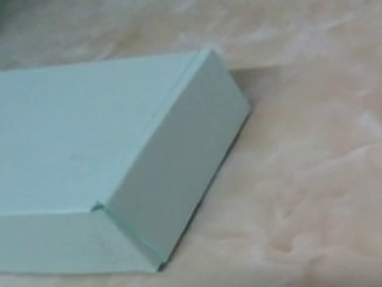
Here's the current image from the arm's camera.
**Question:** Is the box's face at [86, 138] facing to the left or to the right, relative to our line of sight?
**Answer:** left

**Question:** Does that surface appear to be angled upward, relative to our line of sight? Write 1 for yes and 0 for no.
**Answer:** 1

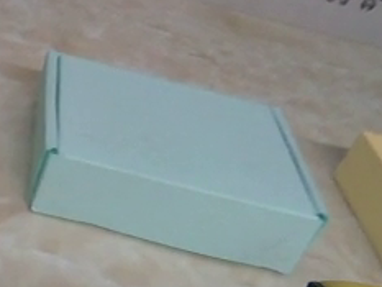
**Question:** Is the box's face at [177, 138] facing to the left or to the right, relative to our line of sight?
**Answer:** right

